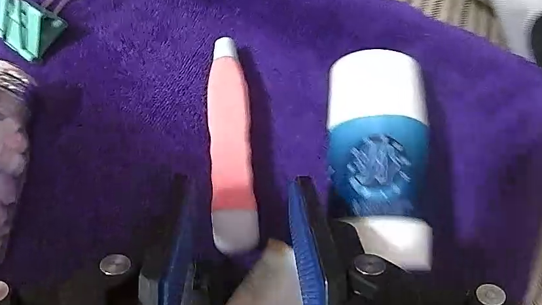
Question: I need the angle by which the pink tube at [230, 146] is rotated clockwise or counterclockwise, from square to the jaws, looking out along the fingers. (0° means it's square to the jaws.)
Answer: 6° CCW

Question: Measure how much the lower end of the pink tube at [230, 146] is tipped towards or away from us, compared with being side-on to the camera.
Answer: 23° towards

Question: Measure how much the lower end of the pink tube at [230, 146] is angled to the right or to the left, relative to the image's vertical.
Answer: 4° right

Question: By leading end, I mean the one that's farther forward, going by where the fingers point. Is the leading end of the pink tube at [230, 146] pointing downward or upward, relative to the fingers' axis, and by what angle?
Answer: 45° up

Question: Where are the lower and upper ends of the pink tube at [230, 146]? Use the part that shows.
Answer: [237, 255] and [223, 37]

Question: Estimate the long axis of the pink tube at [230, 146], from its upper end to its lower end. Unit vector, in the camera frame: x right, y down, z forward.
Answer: (0.10, 0.94, -0.34)

